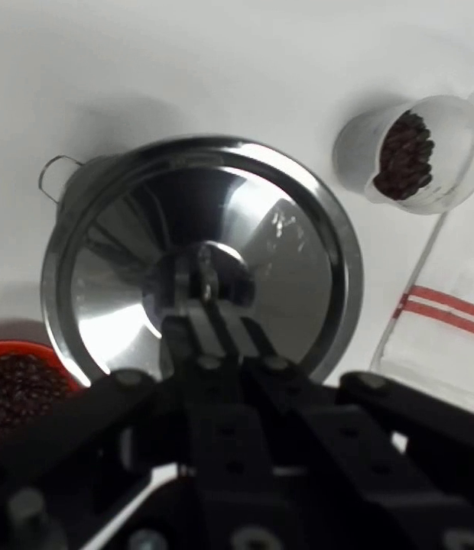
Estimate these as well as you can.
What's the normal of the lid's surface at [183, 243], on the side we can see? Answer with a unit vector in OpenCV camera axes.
(0.17, 0.20, -0.97)
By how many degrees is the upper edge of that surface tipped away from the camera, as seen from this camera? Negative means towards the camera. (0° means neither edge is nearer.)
-8
